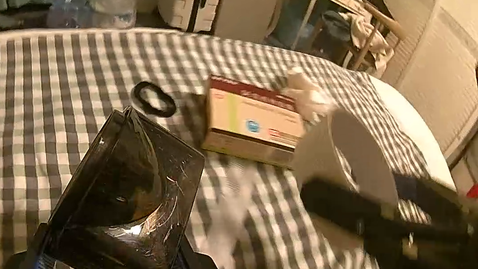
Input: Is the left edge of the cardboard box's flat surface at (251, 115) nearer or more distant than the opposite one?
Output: Nearer.
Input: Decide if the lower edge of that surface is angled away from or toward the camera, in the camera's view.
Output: Toward the camera.
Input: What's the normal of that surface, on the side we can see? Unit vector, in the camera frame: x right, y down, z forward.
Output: (0.38, -0.60, -0.71)
